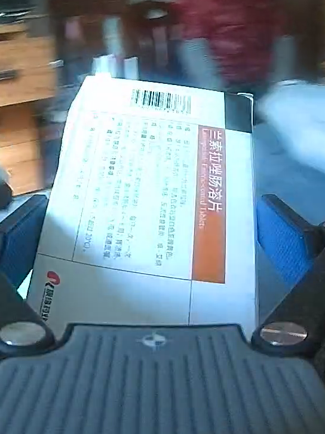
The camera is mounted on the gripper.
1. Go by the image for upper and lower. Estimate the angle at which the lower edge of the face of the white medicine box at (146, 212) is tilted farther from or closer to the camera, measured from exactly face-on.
closer to the camera by 27°
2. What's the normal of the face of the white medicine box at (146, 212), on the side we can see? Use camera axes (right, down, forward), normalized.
x=0.07, y=-0.44, z=-0.89
